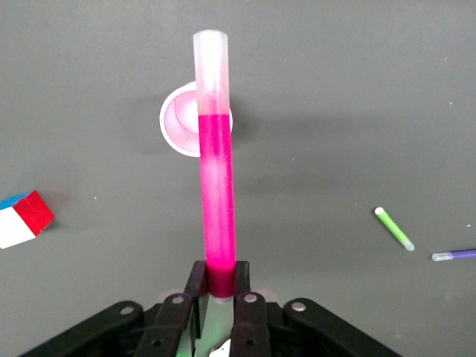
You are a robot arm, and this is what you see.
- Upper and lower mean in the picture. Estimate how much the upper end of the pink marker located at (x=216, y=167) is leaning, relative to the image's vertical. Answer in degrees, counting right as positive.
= -3
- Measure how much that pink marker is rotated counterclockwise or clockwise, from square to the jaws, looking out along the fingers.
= 1° counterclockwise.
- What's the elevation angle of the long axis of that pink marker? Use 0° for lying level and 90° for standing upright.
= 15°.
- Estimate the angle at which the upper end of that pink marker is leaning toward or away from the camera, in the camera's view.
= 8° toward the camera.
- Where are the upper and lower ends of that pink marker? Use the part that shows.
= (x=208, y=30) and (x=224, y=298)
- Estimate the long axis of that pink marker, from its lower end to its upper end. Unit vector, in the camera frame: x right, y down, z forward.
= [-0.05, -0.99, -0.15]
